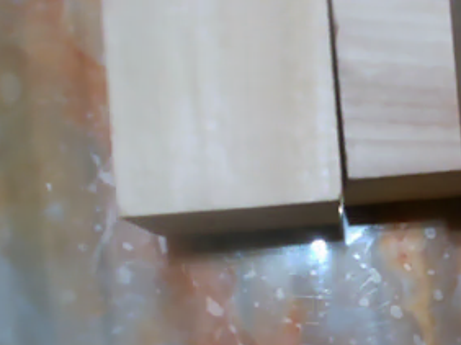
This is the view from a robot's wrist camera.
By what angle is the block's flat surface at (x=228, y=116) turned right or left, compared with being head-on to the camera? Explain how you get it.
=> Normal (right, down, forward): x=-0.13, y=-0.16, z=-0.98
Result: 8 deg left
